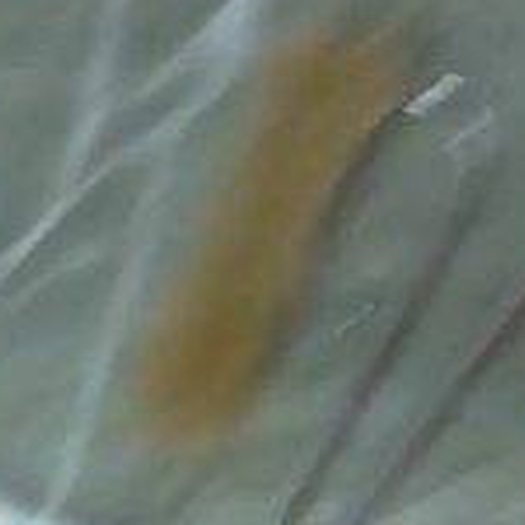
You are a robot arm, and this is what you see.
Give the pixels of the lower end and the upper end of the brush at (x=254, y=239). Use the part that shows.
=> (x=162, y=449) and (x=357, y=6)
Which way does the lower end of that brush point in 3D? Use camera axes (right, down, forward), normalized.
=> x=-0.38, y=0.91, z=-0.19
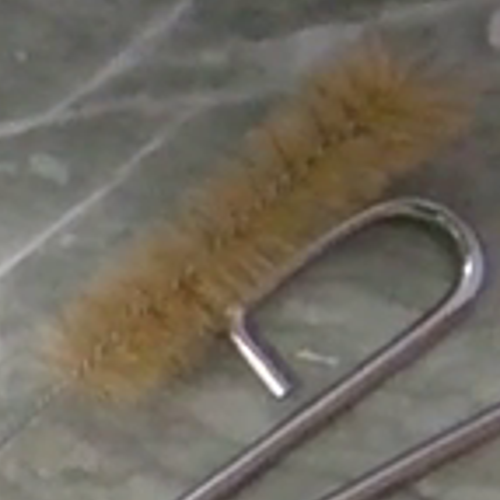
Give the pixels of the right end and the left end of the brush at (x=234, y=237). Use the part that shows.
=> (x=421, y=67) and (x=71, y=387)
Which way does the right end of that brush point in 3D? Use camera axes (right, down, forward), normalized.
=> x=0.62, y=-0.71, z=0.34
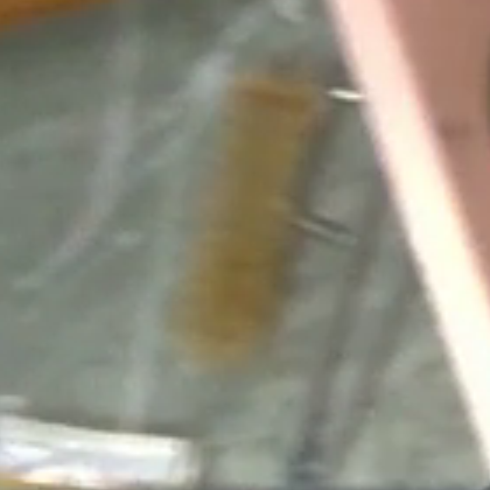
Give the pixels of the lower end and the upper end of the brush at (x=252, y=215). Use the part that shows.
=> (x=221, y=364) and (x=282, y=71)
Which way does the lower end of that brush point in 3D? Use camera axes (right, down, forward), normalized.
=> x=-0.17, y=0.96, z=-0.22
